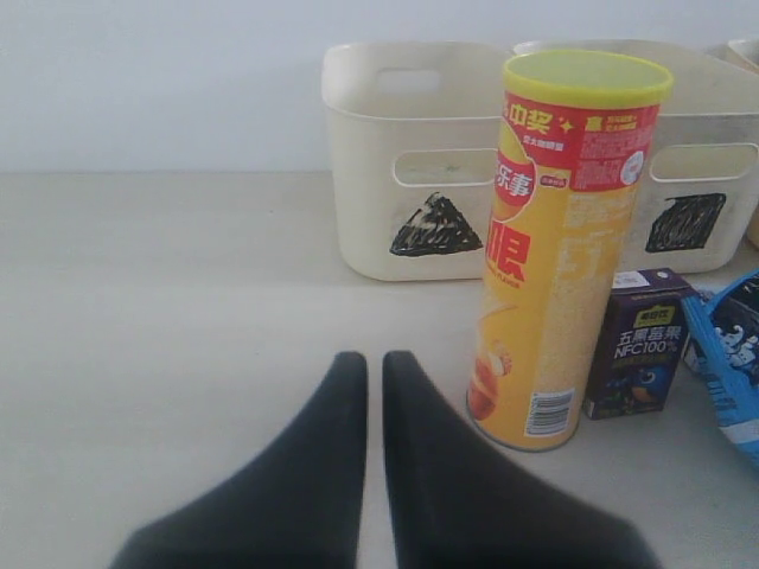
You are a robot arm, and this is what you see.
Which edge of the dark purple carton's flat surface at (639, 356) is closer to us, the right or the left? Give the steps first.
Normal (right, down, forward): [0.18, 0.58, -0.79]
Result: left
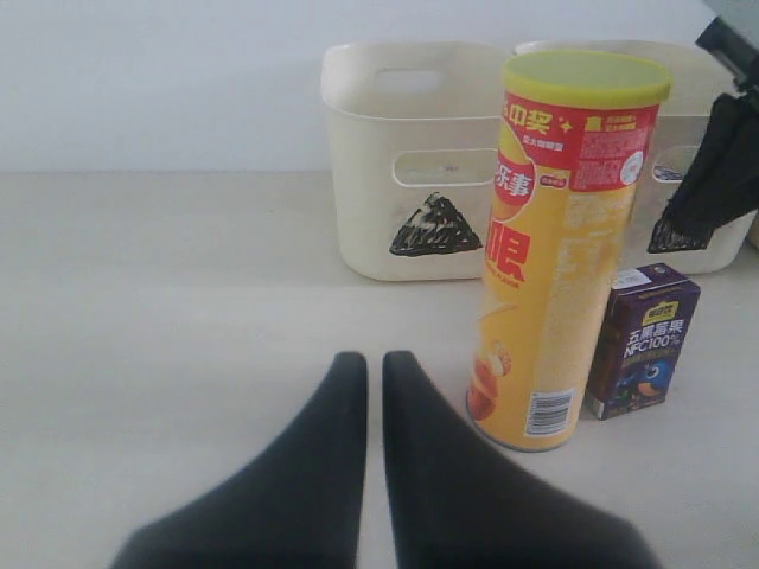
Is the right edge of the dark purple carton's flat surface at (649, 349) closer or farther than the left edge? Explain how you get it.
Normal (right, down, forward): [0.33, 0.56, -0.76]
Result: farther
